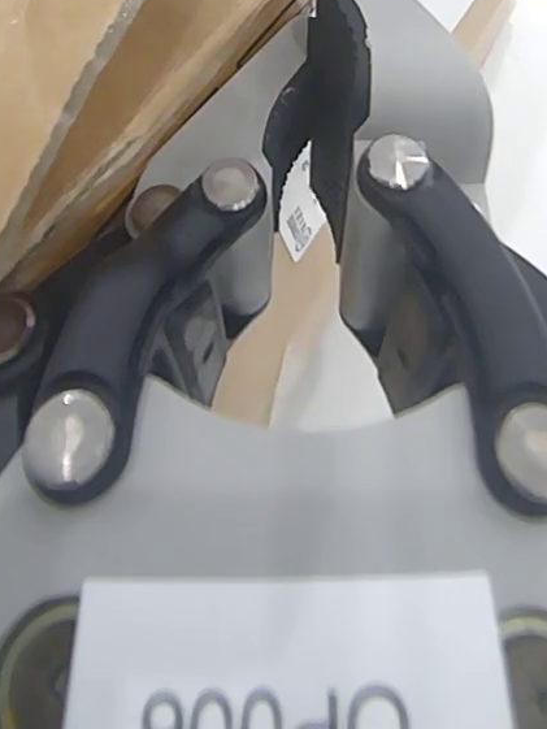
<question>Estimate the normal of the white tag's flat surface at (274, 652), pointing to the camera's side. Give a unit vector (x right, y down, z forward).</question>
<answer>[-0.02, -0.51, -0.86]</answer>
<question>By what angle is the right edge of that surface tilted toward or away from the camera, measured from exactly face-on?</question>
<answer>1° toward</answer>
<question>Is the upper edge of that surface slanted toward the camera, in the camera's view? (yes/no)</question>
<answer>No</answer>
